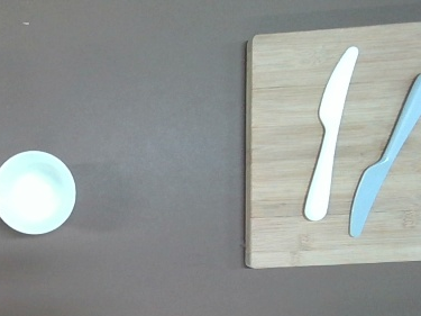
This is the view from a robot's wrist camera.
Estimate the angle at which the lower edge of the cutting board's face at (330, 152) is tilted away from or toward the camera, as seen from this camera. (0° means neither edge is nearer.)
5 deg toward
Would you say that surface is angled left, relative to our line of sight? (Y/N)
N
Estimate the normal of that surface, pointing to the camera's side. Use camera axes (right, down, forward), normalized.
(0.28, -0.08, -0.96)
